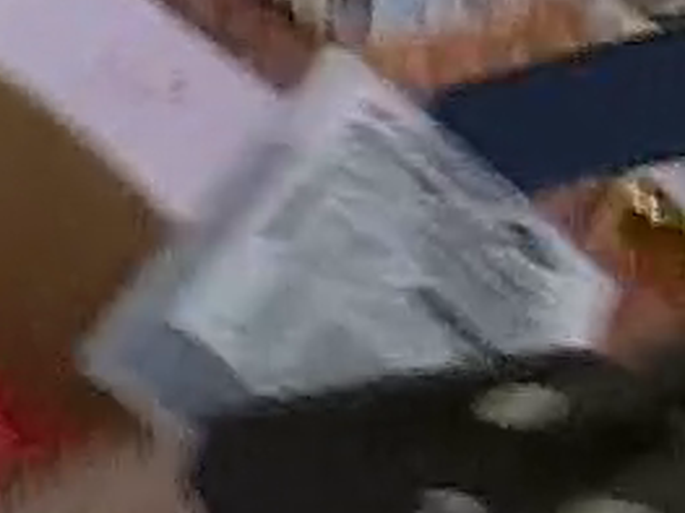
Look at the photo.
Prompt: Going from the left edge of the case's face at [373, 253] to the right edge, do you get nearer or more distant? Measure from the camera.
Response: more distant

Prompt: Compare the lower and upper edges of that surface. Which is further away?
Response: upper

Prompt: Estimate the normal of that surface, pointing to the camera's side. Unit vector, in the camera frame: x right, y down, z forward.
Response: [0.47, -0.67, -0.57]

